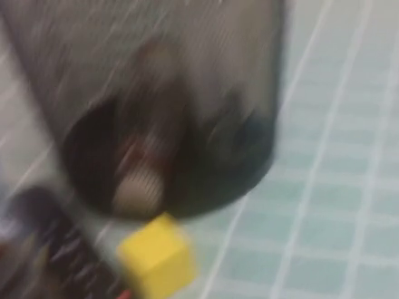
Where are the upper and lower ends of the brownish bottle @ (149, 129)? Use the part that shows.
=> (164, 37) and (135, 216)
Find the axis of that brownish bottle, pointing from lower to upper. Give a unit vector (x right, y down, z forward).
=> (0.20, -0.76, -0.61)
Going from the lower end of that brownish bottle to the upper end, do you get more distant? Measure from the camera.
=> no
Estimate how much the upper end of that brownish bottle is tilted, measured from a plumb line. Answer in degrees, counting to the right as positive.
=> 19
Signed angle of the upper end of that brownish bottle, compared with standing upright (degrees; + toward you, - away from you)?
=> 5
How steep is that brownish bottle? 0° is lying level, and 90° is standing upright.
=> 71°
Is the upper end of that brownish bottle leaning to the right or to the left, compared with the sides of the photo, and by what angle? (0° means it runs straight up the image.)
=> 9° to the right
